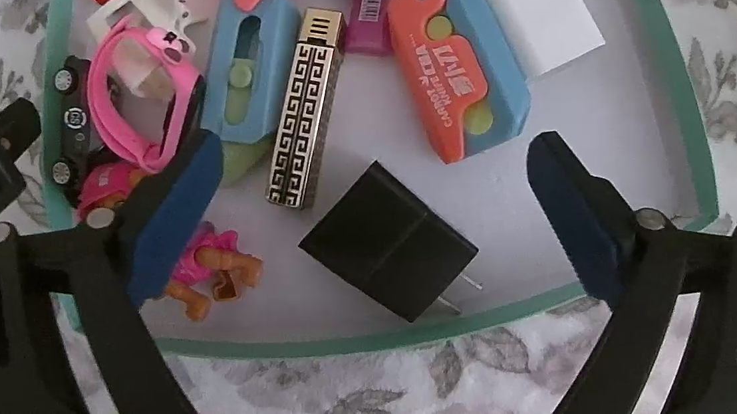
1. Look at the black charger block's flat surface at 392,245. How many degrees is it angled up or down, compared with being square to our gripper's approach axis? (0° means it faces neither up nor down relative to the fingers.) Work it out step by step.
Normal (right, down, forward): x=-0.05, y=0.13, z=-0.99
Fingers: x=0.00, y=-0.66, z=0.75
Result: 34° up
